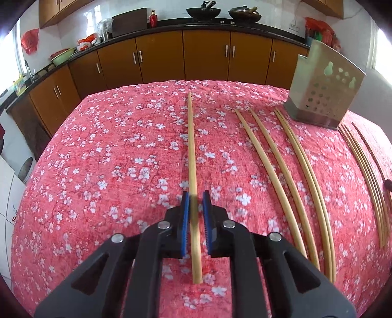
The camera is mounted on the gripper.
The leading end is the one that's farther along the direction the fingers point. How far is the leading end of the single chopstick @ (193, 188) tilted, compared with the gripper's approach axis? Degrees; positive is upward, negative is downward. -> 36
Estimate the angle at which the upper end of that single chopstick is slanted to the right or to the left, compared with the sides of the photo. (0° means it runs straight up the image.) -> Left by 2°
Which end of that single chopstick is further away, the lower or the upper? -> Upper
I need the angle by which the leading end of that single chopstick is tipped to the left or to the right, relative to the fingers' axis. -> Left by 3°
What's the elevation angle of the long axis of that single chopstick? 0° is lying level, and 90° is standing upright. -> 0°
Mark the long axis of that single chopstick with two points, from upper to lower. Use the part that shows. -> (189, 92) and (197, 283)
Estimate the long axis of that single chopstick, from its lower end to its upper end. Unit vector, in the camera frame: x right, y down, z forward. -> x=-0.05, y=-0.78, z=0.62
